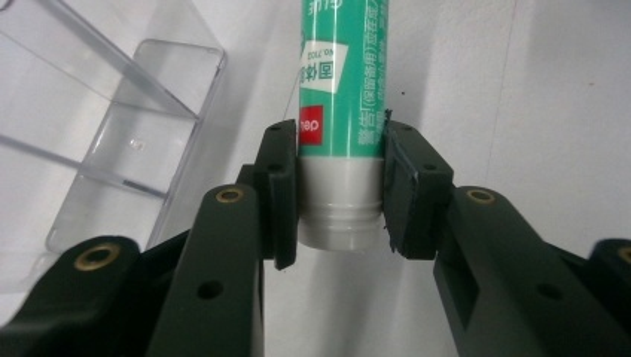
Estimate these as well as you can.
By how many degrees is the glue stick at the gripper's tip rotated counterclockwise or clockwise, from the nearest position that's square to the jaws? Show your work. Ends: upper column 347, row 0; lower column 337, row 250
Axis, lower to upper (right, down, forward): [0.03, -0.99, -0.11]
Fingers: [0.00, -0.30, 0.95]
Result: CW by 2°
